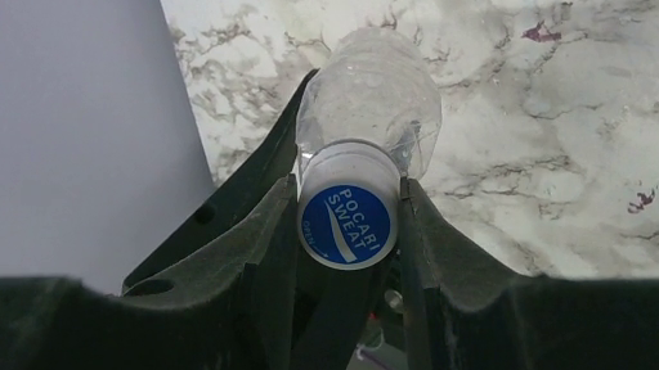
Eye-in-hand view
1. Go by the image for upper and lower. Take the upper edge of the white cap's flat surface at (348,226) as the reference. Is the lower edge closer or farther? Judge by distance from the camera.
farther
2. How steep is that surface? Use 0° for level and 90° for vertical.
33°
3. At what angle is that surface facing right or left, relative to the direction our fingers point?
7° left
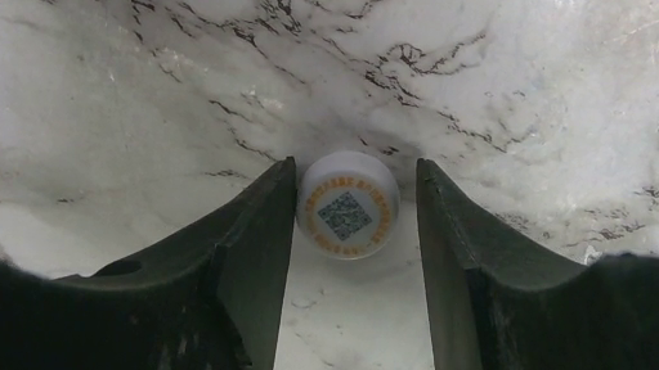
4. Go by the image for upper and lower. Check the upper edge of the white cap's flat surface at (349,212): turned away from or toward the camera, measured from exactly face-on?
toward the camera
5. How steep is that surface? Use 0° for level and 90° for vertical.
4°
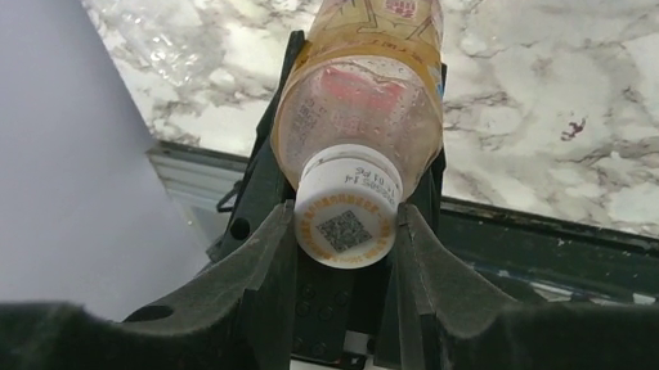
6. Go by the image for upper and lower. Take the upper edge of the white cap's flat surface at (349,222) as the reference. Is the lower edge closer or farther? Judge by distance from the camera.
farther
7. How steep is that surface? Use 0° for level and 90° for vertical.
32°
